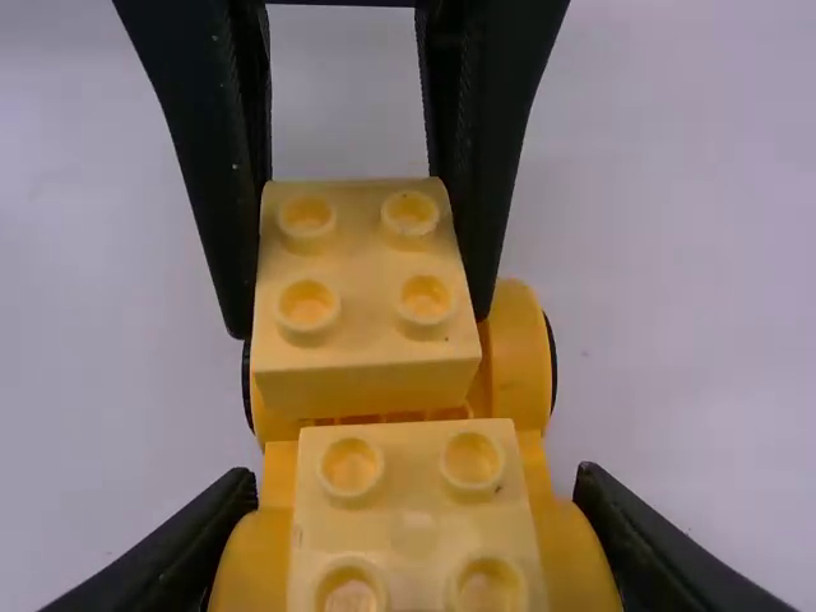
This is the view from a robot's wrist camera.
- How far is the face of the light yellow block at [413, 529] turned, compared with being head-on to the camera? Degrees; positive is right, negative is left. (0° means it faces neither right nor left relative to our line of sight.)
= 2
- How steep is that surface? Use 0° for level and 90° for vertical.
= 1°
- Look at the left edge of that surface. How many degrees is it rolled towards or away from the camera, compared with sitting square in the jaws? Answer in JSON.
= {"direction": "towards", "degrees": 3}
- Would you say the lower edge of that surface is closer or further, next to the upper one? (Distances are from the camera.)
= closer
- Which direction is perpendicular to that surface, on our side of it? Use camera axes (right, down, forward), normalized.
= (0.03, -0.58, -0.81)
